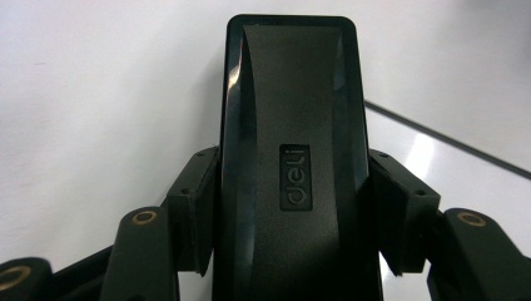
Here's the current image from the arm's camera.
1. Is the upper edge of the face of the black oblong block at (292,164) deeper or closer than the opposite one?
deeper
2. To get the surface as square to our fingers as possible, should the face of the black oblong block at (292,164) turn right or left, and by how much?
turn it 2° left
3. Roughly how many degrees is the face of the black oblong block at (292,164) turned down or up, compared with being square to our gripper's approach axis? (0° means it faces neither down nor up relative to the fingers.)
33° up
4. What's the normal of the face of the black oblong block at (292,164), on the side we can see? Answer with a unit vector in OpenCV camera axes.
x=0.02, y=-0.26, z=-0.96
